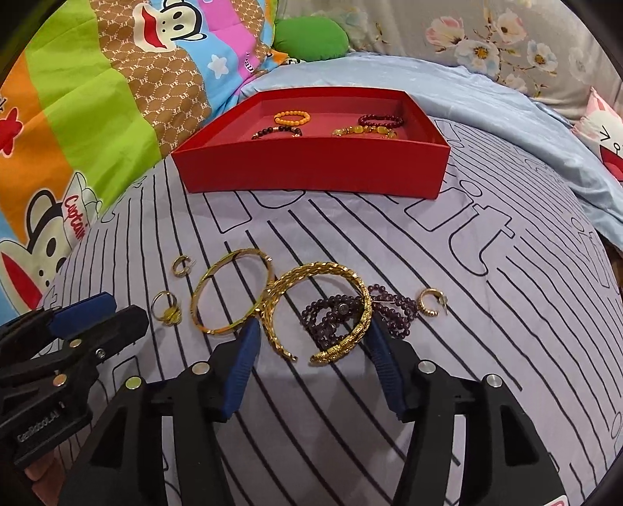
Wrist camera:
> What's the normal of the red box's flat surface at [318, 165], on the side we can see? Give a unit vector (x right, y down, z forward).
(-0.17, 0.77, -0.61)
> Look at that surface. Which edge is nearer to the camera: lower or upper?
the upper edge
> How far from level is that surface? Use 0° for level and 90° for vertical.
89°
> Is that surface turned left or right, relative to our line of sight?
left
